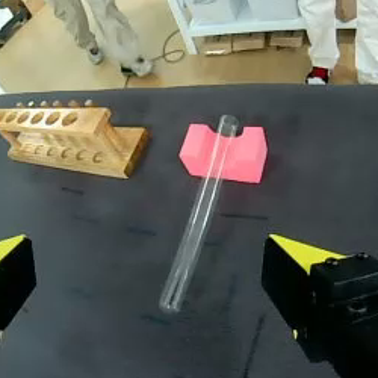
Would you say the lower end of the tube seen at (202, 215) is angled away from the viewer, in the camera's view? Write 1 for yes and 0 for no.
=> 0
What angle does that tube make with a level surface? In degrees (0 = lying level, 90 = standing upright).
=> 8 degrees
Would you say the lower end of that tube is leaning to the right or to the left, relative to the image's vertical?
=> left
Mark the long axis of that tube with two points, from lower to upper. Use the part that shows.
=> (168, 312) and (231, 116)
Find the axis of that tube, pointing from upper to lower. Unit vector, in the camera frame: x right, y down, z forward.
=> [-0.30, 0.91, -0.28]
